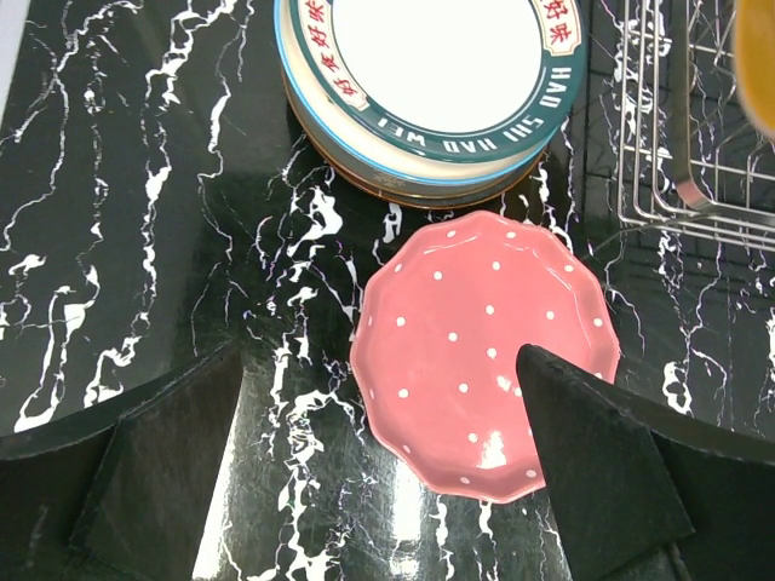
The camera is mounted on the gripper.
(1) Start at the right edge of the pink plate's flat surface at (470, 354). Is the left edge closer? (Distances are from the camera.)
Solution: Yes.
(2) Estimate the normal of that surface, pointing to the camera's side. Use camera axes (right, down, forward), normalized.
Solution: x=0.21, y=-0.14, z=-0.97
